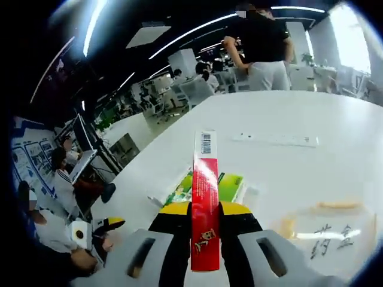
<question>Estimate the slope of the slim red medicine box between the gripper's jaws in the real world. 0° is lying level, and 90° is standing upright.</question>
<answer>21 degrees</answer>
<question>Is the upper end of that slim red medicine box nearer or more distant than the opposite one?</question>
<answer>more distant</answer>
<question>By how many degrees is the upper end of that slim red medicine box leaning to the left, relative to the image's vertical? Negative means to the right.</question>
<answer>0</answer>
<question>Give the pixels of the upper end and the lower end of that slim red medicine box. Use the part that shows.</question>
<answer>205,130 and 205,272</answer>
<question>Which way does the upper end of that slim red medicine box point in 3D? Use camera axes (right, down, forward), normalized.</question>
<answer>x=0.06, y=-0.83, z=0.55</answer>
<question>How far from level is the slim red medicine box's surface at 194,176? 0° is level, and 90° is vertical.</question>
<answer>33 degrees</answer>
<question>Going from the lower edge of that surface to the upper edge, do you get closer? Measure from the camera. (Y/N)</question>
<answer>N</answer>
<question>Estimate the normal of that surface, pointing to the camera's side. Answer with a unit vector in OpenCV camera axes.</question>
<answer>x=0.02, y=-0.55, z=-0.83</answer>
